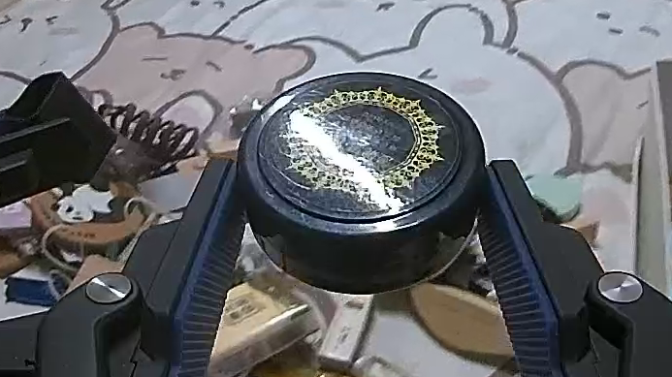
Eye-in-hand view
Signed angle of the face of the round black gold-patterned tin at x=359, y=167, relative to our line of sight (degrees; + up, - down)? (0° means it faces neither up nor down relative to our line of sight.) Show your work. Normal (right, down, forward): (-0.08, -0.63, -0.77)
Result: 41
